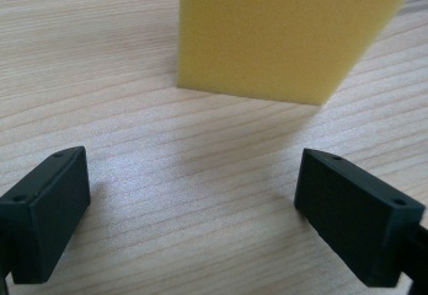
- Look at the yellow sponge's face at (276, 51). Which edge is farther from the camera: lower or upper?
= The lower edge.
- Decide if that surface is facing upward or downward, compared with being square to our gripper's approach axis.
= Downward.
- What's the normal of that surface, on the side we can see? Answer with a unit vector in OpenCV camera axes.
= (-0.07, 0.86, -0.50)
